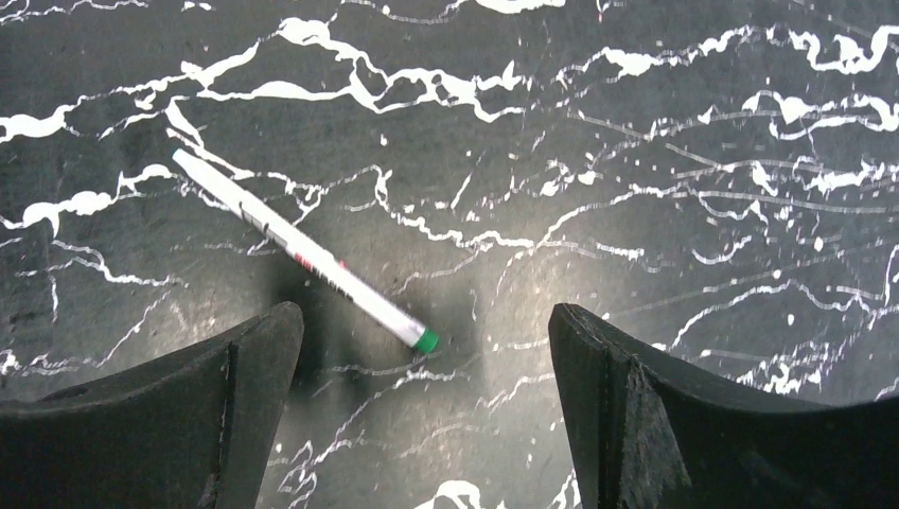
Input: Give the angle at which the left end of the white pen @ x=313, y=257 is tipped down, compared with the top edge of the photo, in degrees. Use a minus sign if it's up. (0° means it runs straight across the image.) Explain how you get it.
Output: Ends: left x=176, y=151; right x=433, y=349
Result: -38
